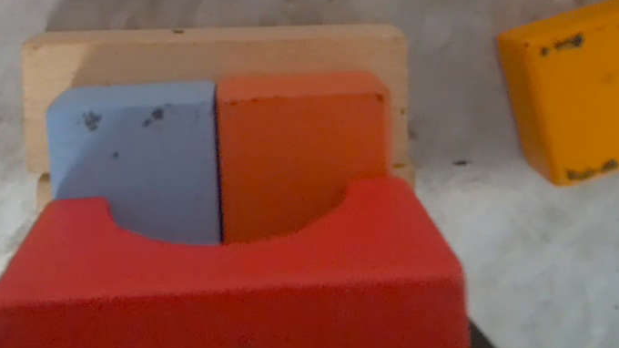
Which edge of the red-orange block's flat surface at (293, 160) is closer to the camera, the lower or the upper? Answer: The upper edge
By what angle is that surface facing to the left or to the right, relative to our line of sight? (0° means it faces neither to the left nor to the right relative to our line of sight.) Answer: To the right by 5°
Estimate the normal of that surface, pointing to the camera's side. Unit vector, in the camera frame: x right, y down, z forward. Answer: [0.11, 0.34, -0.93]
